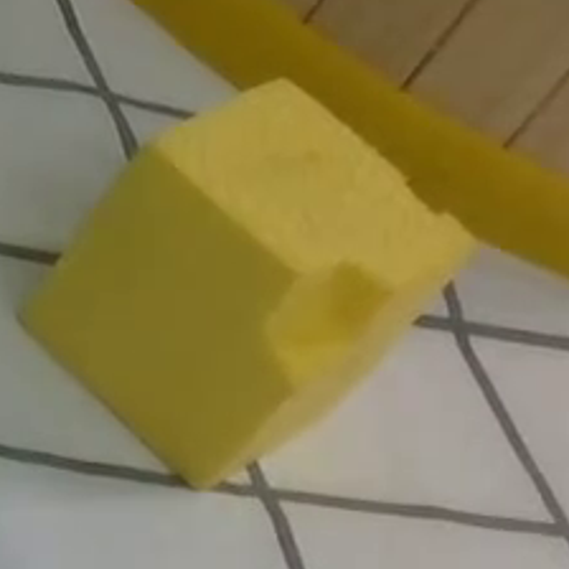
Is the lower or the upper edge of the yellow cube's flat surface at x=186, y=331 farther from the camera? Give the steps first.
Normal (right, down, forward): (-0.47, 0.27, -0.84)
Result: lower
